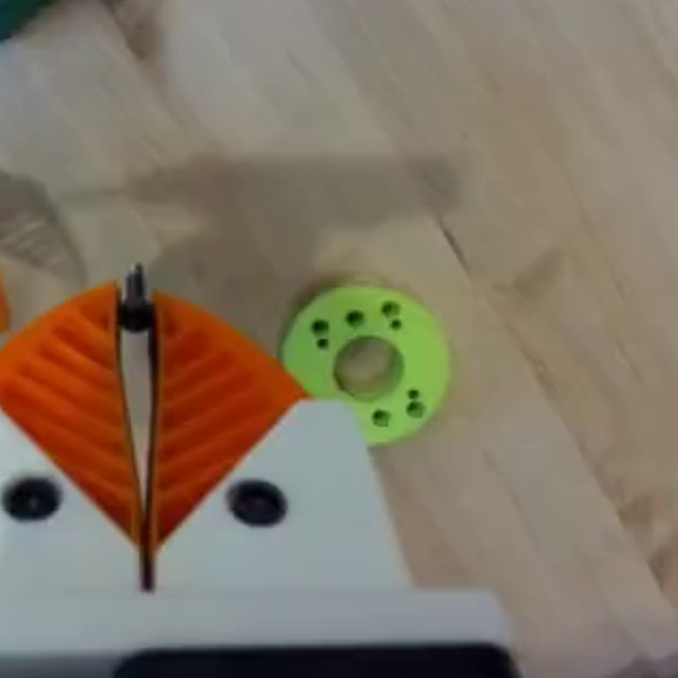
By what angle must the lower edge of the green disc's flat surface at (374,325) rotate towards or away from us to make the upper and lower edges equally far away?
Turn it 11° towards us.
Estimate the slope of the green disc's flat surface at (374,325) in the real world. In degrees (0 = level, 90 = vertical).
1°.
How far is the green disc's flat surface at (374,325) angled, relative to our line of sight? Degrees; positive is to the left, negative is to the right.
-12
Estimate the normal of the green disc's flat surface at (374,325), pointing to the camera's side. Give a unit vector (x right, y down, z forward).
(0.17, 0.21, -0.96)
